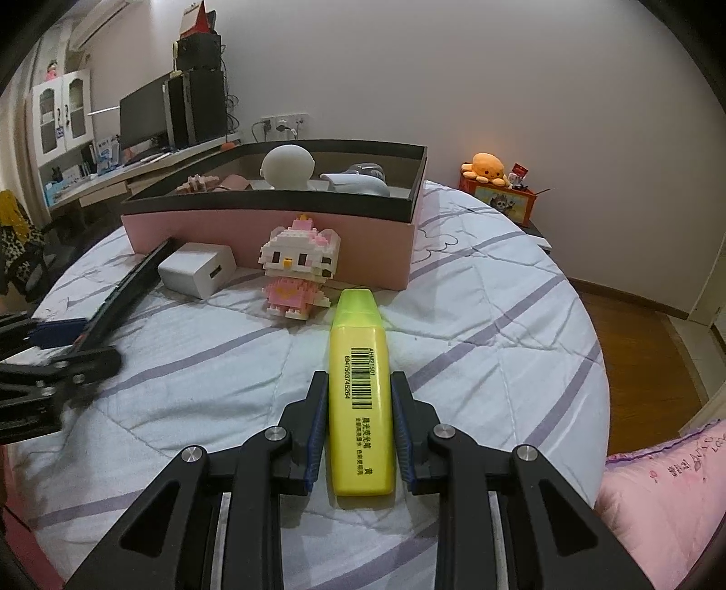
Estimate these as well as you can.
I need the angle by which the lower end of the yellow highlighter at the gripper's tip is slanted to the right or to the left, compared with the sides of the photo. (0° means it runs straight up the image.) right by 2°
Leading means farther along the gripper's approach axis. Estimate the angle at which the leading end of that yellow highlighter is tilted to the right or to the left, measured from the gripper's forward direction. left by 2°
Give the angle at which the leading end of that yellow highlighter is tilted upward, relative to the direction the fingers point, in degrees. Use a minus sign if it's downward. 33
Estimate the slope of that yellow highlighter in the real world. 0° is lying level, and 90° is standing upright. 7°
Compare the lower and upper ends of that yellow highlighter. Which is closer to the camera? lower
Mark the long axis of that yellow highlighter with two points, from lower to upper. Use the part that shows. <364, 495> and <355, 288>
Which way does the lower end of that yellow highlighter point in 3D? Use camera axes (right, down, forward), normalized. (0.05, 0.70, -0.71)
